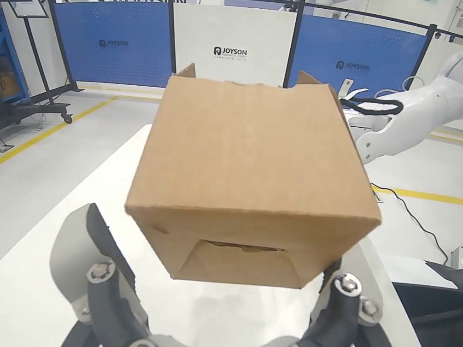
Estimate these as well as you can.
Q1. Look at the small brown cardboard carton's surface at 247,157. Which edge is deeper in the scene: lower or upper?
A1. Upper.

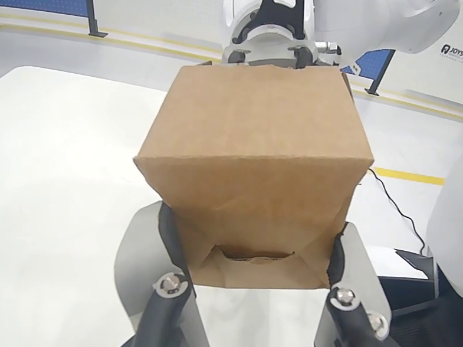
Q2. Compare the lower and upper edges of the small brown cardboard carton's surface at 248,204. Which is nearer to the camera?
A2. Upper.

